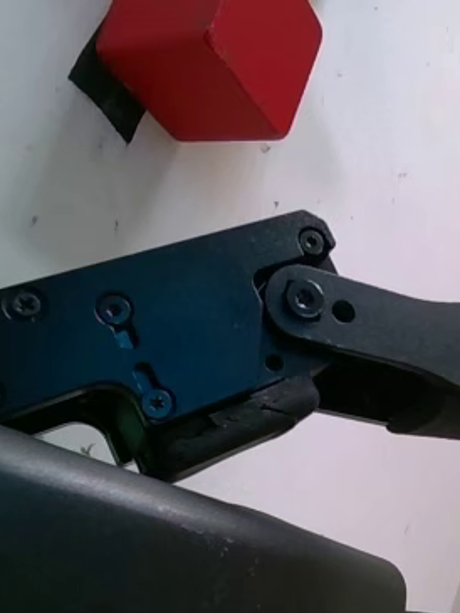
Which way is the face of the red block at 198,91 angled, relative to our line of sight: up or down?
down
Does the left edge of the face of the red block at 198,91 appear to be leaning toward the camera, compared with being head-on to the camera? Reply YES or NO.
NO
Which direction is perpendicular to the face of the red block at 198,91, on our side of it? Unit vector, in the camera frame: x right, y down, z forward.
(-0.36, 0.88, -0.30)
